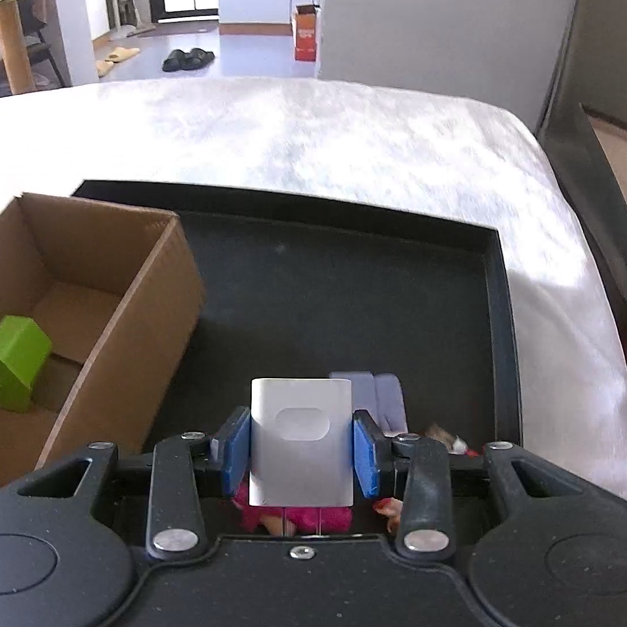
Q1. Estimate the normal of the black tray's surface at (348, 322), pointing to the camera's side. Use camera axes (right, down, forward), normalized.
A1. [0.04, -0.59, -0.81]

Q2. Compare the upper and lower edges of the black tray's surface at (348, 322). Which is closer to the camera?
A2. lower

